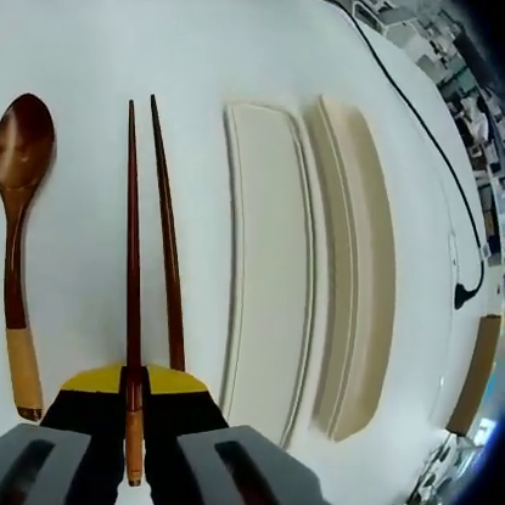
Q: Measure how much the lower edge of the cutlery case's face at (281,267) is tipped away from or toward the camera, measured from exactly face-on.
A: toward the camera by 4°
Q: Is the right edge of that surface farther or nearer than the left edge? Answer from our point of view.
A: farther
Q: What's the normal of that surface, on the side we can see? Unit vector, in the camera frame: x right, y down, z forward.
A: (0.43, -0.11, -0.89)
